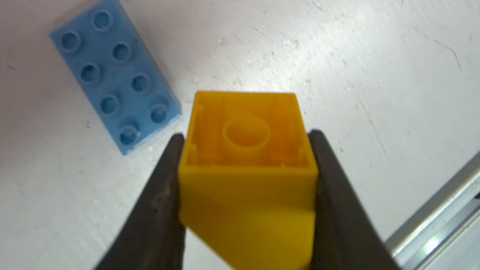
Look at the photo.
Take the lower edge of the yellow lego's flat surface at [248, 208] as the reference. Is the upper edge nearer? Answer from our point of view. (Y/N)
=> Y
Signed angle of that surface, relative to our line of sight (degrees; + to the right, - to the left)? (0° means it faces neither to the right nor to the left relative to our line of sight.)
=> 0
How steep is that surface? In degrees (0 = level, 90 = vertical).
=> 19 degrees.
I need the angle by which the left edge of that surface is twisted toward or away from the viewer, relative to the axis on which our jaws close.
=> 2 degrees away from the viewer.
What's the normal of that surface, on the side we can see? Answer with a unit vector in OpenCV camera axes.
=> (-0.02, 0.64, -0.77)
